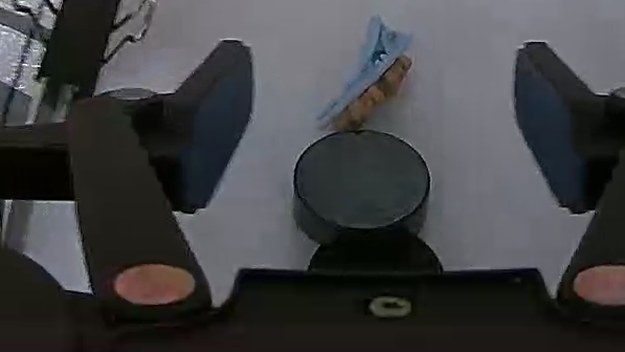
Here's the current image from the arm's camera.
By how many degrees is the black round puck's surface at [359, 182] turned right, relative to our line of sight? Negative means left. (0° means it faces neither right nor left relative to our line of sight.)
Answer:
0
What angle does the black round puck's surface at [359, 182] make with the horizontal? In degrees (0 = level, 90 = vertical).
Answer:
8°
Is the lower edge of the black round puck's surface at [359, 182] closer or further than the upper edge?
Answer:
closer
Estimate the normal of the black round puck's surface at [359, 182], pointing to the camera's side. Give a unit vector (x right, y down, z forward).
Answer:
x=-0.04, y=-0.54, z=-0.84
